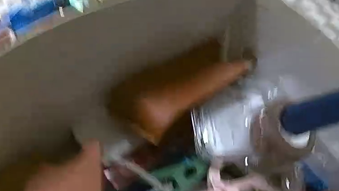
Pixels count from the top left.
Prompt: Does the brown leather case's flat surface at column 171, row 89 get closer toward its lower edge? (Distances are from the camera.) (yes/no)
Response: Yes

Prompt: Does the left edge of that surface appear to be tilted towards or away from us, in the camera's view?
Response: Towards us

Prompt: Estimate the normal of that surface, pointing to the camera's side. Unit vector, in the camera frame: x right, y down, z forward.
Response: x=0.18, y=-0.65, z=-0.74

